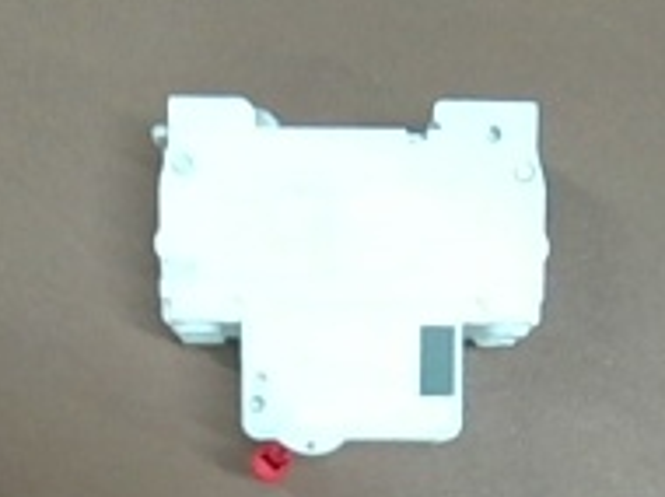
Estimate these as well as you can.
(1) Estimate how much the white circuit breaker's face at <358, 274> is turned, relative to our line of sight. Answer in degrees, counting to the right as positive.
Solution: 2
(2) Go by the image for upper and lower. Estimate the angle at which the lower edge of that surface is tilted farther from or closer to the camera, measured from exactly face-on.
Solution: 8 degrees closer to the camera
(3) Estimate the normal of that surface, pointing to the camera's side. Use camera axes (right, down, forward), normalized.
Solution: [0.02, -0.15, -0.99]
